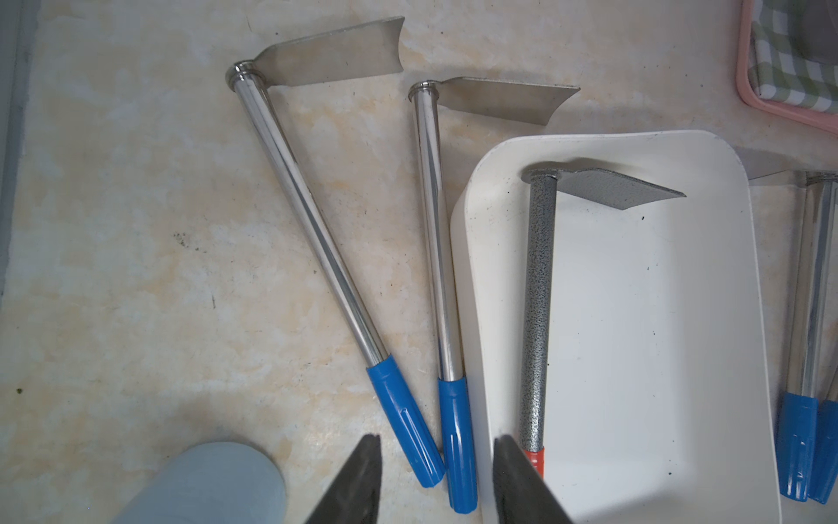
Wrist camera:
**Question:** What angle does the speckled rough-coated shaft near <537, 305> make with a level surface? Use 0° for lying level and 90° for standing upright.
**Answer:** 3°

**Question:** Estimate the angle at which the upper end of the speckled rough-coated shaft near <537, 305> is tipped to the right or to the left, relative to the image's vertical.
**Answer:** 3° to the right

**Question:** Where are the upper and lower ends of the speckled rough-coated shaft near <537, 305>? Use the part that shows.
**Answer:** <545, 169> and <528, 451>

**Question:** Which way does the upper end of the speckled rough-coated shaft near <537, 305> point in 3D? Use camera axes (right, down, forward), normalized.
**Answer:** x=0.05, y=-1.00, z=-0.01

